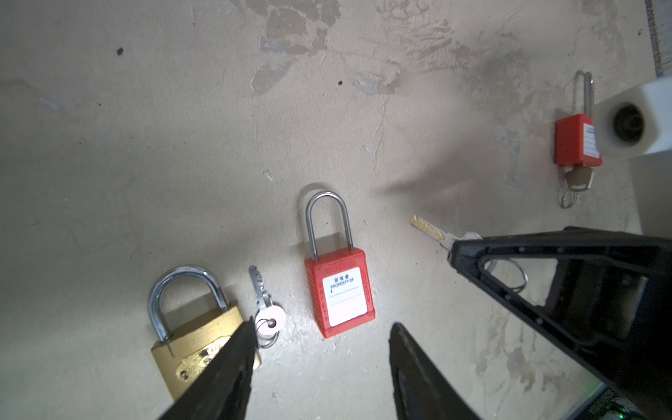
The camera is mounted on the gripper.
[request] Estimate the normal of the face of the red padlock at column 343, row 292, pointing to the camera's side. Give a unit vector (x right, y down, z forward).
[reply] x=0.36, y=0.02, z=-0.93
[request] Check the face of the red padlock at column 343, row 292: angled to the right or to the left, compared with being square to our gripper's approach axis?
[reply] Right
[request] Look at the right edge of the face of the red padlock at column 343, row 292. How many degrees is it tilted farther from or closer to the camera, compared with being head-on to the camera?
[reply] Farther by 24 degrees
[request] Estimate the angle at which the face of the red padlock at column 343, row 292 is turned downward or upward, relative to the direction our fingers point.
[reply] Up by 27 degrees
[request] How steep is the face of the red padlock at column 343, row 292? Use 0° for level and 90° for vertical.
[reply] 0 degrees
